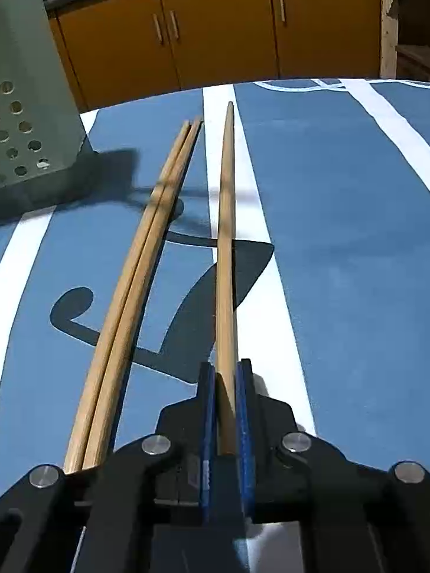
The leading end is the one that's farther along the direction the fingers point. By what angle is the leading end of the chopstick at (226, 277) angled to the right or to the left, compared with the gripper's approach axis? 1 degree to the right.
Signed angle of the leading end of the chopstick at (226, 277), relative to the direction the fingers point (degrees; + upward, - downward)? 34
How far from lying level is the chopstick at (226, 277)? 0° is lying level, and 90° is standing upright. 2 degrees.
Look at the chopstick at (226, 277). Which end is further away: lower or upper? The upper end.
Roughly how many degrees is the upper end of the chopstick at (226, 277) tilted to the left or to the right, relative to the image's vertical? 1 degree to the right.
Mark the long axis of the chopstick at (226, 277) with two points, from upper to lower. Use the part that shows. (228, 101) and (224, 453)
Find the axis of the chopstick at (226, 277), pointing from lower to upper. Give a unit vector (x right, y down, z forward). (0.03, -0.76, 0.64)
